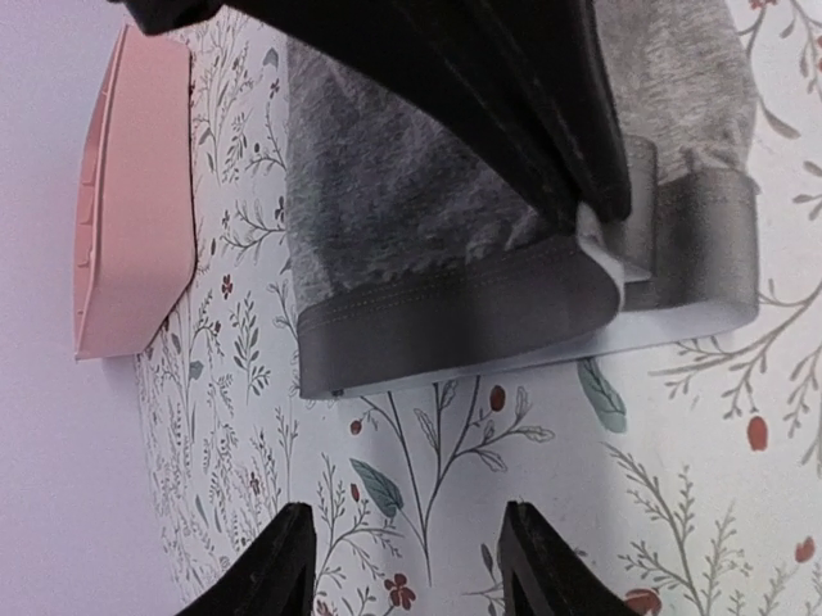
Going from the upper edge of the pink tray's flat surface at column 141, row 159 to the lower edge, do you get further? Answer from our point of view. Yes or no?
No
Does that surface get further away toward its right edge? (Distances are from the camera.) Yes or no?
Yes
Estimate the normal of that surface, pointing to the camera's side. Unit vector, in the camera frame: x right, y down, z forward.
(0.75, -0.38, -0.54)
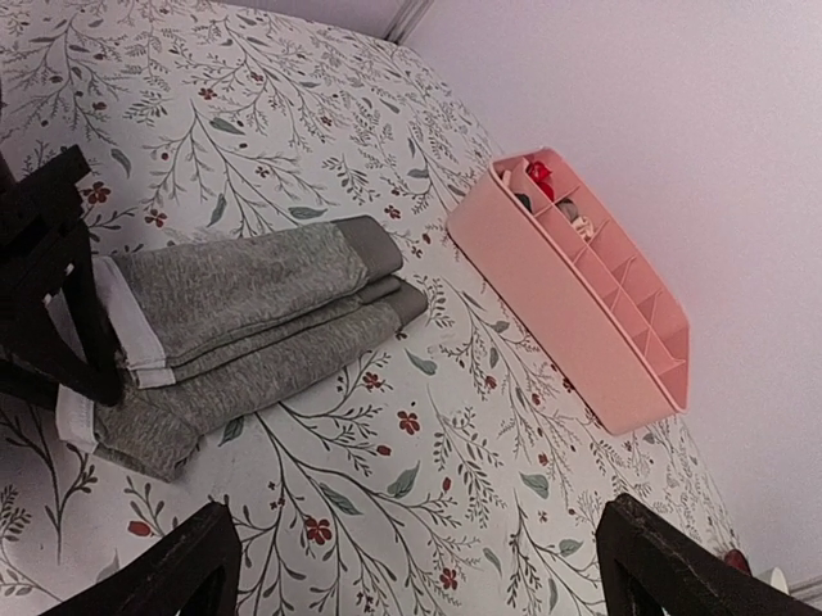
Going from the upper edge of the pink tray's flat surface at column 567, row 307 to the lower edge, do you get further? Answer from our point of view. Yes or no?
Yes
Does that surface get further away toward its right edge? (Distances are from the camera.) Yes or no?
No
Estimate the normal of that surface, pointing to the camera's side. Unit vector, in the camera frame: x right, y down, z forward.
(-0.60, 0.44, -0.67)
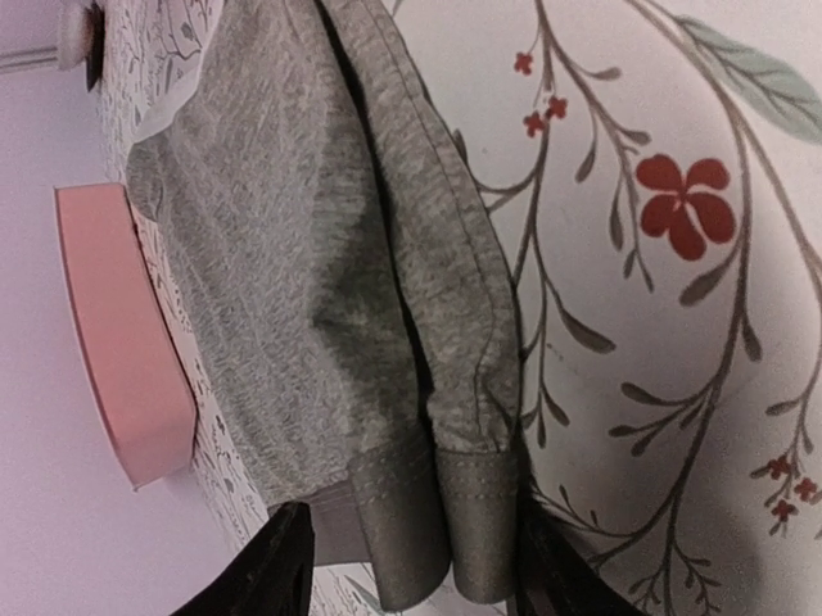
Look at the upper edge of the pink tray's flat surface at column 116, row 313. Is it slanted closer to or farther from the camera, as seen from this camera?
Farther from the camera
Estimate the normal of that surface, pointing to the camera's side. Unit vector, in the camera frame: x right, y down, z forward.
(0.53, -0.56, -0.64)
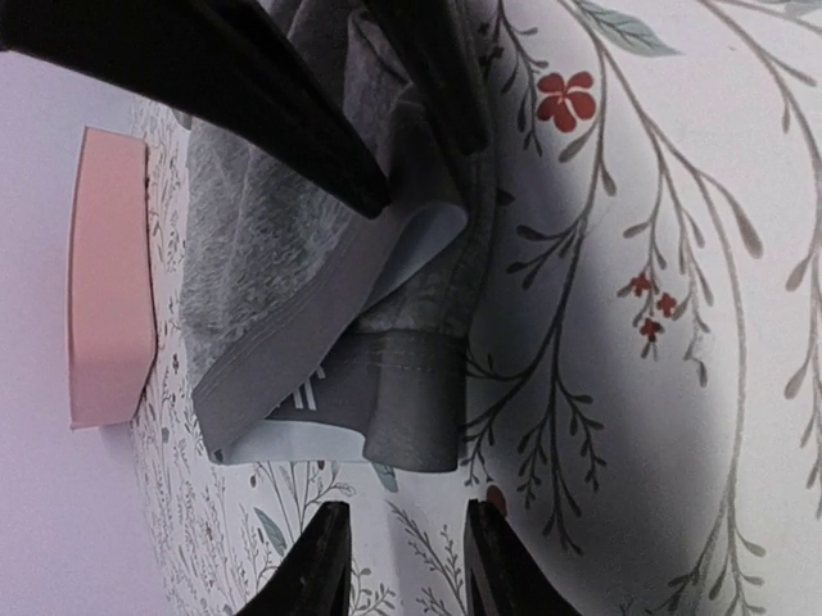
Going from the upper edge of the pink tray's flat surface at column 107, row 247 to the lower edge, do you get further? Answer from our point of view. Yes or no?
No
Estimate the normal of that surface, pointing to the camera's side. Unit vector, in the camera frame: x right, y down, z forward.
(0.69, -0.51, -0.52)
